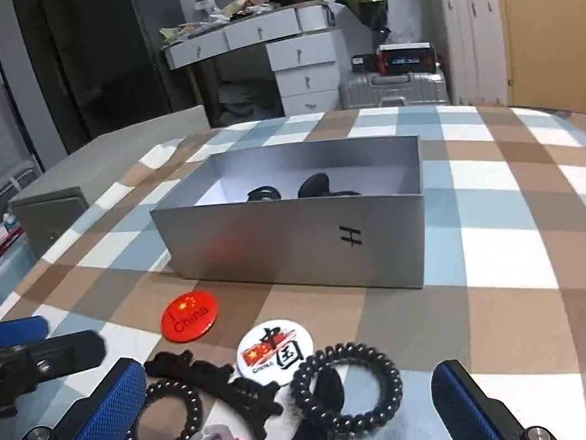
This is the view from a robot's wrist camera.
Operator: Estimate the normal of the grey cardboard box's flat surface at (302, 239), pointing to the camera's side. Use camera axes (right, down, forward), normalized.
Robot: (-0.29, 0.55, -0.79)
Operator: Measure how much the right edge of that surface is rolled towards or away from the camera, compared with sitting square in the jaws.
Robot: Towards the camera by 17 degrees.
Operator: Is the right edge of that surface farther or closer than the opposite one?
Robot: Closer.
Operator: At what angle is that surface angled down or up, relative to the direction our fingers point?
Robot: Down by 27 degrees.
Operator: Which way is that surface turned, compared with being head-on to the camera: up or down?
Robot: Down.
